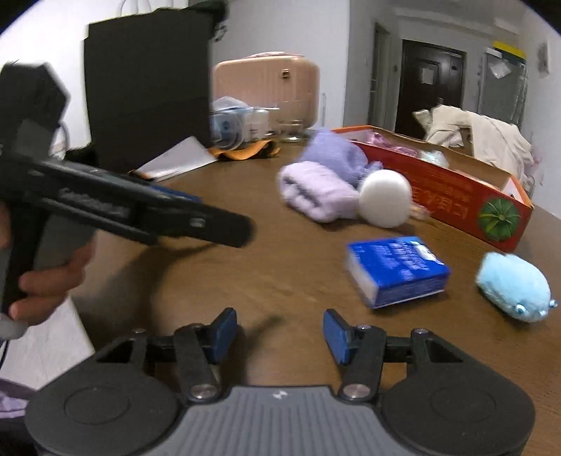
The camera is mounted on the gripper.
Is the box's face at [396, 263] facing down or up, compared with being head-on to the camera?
up
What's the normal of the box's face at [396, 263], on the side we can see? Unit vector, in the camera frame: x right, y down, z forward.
x=0.00, y=-0.84, z=-0.55
